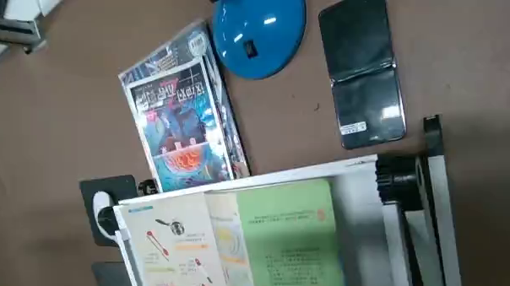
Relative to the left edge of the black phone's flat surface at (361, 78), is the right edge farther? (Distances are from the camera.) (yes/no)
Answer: No.
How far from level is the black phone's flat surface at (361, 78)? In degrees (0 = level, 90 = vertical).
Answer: 1 deg.
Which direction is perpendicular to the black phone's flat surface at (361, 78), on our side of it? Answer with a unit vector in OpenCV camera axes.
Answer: x=-0.51, y=0.08, z=-0.85
